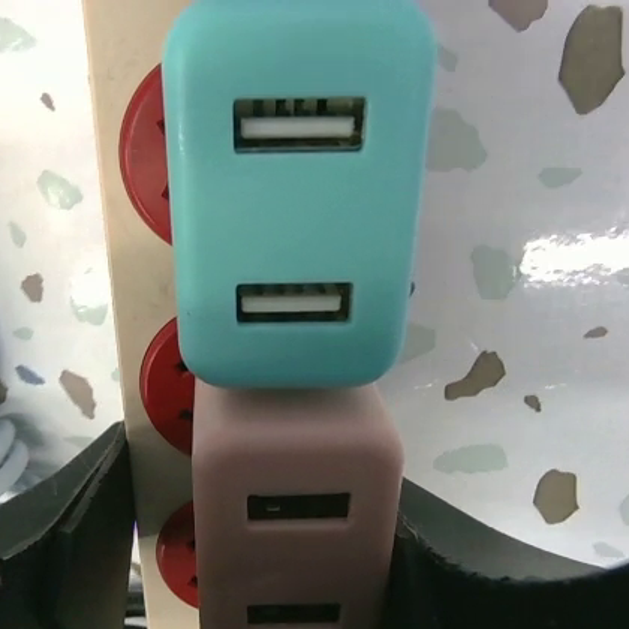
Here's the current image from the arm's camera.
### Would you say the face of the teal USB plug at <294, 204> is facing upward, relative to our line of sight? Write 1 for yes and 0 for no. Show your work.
Normal (right, down, forward): x=0.06, y=0.37, z=-0.93
Result: 0

